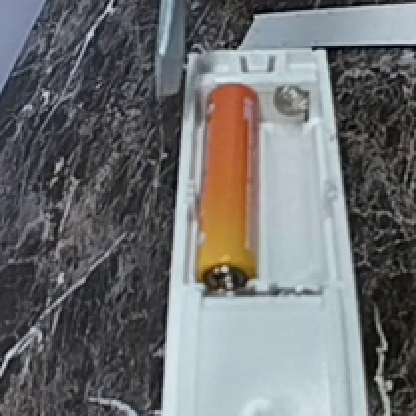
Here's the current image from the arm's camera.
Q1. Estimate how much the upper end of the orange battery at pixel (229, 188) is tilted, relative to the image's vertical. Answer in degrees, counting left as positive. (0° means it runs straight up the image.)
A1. -2

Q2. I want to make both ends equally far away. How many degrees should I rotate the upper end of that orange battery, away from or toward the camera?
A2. Turn it toward the camera by 42 degrees.

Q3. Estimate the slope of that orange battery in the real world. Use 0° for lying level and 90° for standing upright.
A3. 5 degrees.

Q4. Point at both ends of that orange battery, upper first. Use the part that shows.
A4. (233, 85) and (226, 290)

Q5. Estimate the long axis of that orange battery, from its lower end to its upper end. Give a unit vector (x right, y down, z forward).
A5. x=0.04, y=-0.77, z=0.63

